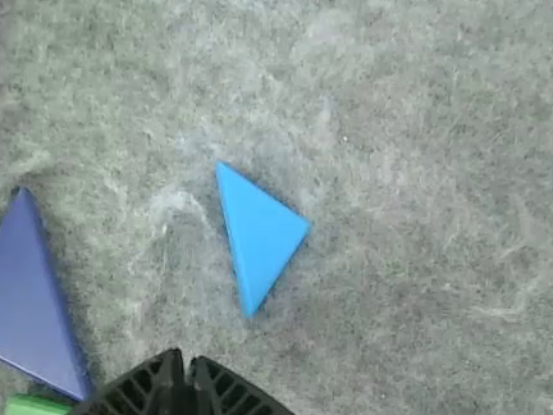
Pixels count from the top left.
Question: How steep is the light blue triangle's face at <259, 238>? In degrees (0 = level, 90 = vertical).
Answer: 1 deg

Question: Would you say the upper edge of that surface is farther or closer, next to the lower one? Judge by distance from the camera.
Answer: farther

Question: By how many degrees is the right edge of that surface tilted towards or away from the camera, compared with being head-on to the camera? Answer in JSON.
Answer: {"direction": "away", "degrees": 7}

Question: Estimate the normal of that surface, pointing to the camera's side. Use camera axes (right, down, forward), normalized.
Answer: [0.16, -0.20, -0.97]

